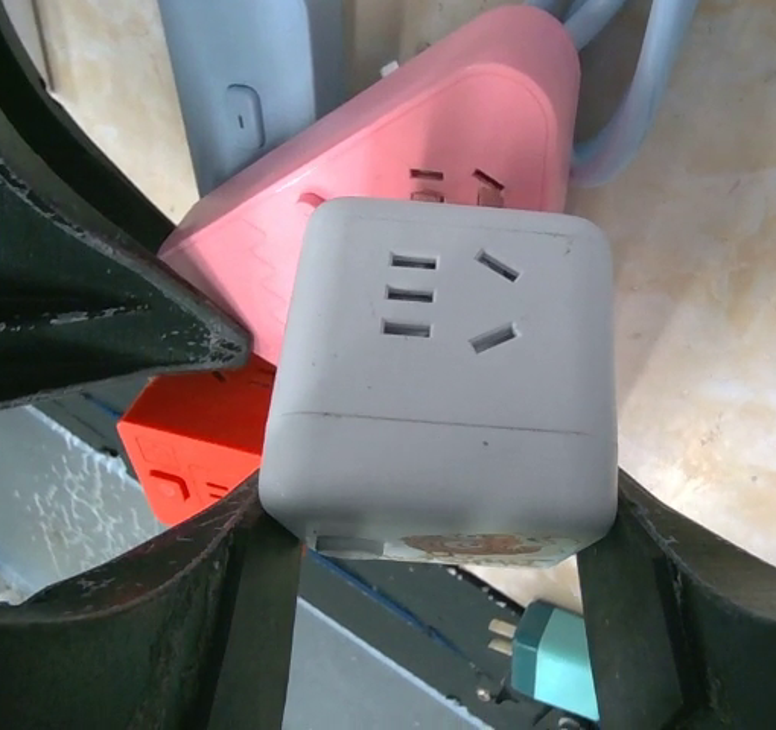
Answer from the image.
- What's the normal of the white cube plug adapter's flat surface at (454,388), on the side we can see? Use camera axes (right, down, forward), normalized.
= [-0.06, -0.33, -0.94]
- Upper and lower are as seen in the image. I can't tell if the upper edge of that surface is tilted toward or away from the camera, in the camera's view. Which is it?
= Away
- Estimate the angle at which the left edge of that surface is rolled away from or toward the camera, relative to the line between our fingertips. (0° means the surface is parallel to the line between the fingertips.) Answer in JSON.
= {"direction": "toward", "degrees": 2}
